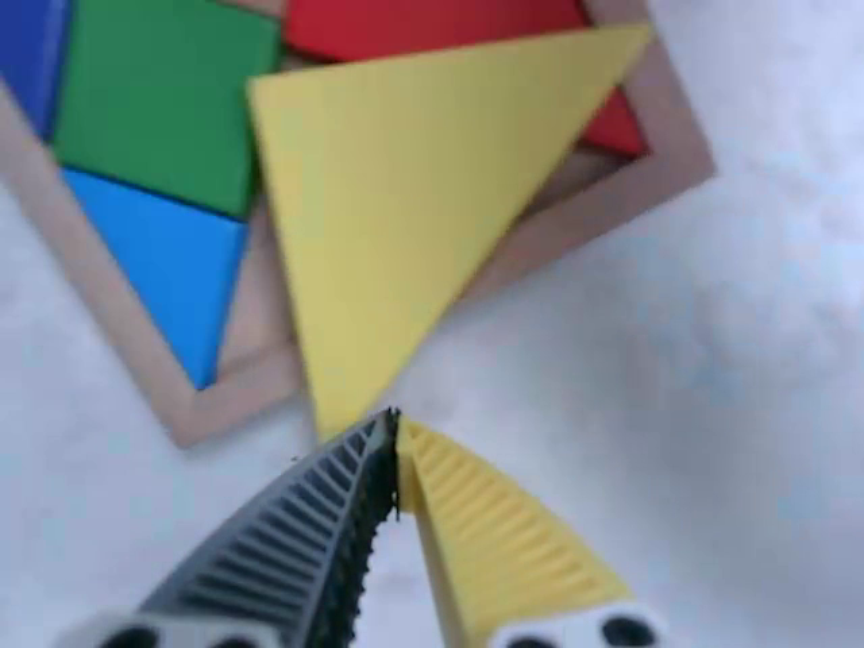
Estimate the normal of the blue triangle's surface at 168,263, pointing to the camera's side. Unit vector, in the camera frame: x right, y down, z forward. (-0.05, 0.19, -0.98)
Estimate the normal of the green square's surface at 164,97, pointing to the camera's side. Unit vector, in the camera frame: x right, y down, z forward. (-0.03, 0.16, -0.99)
